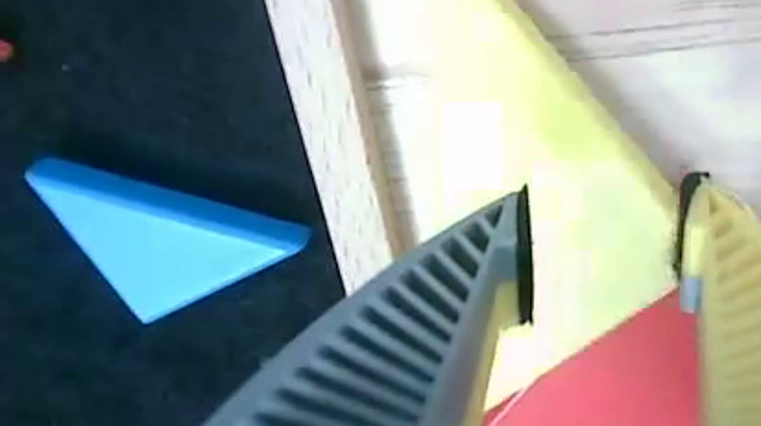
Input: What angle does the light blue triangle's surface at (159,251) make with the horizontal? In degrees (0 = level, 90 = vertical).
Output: 2°
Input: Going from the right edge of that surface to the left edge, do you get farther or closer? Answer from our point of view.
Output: Farther
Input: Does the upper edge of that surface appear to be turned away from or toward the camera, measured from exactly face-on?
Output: Toward
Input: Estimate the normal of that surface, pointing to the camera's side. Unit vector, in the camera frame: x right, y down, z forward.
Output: [-0.21, 0.49, -0.84]
